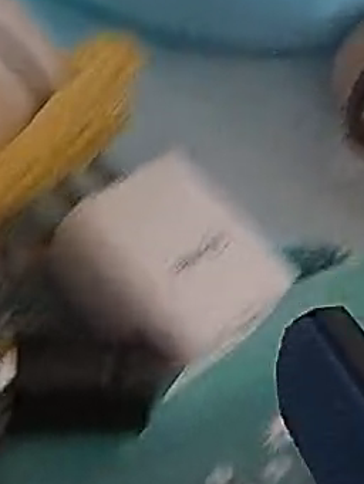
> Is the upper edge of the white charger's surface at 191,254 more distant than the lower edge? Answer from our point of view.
Yes.
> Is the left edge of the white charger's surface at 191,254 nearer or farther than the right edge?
Nearer.
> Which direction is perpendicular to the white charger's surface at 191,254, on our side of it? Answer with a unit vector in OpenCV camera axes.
(0.33, -0.54, -0.77)
